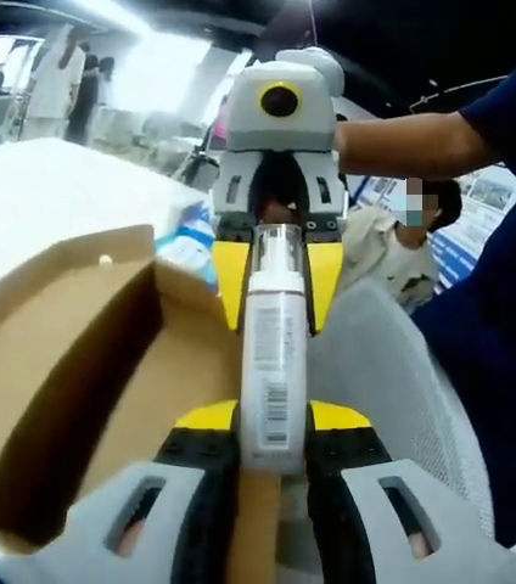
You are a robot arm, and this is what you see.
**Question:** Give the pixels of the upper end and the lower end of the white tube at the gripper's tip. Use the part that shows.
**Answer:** (276, 225) and (271, 473)

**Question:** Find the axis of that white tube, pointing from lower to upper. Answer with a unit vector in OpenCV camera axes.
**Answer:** (0.05, -0.89, 0.46)

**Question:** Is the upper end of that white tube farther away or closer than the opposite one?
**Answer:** Farther away.

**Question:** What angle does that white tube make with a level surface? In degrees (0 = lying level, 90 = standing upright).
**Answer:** 28°.

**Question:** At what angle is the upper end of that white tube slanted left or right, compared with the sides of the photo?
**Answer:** 1° right.

